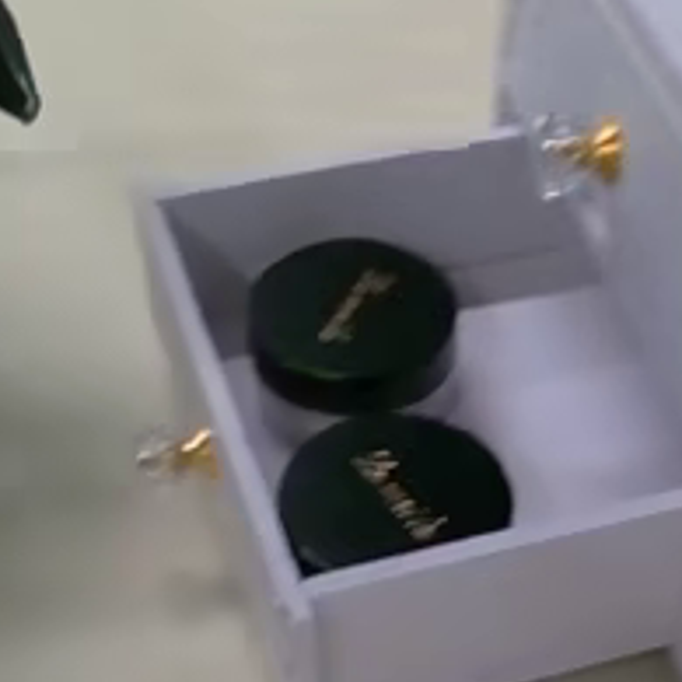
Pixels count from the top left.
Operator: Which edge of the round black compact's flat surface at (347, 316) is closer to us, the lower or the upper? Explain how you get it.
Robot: Normal (right, down, forward): (-0.04, -0.72, -0.69)
Result: The lower edge
